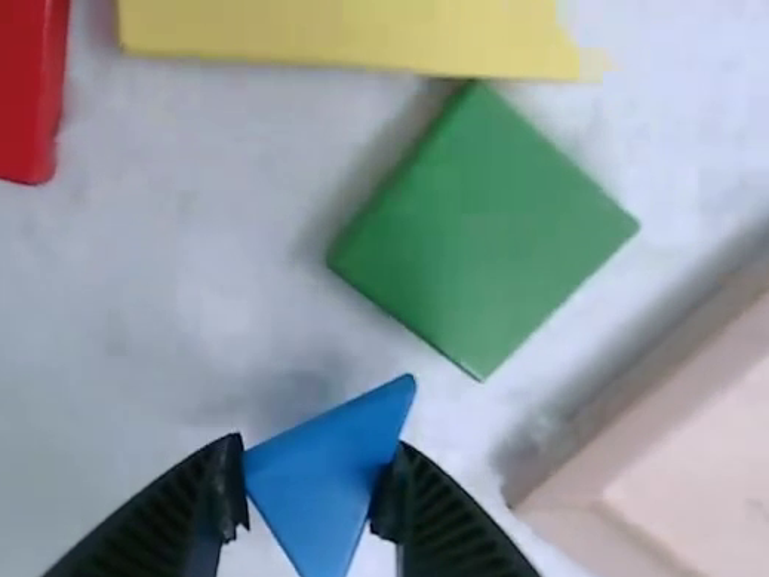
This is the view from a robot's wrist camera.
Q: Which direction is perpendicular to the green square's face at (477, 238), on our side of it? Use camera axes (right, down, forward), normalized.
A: (0.12, 0.28, -0.95)
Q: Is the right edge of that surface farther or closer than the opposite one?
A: Farther.
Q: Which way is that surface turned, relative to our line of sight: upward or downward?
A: Downward.
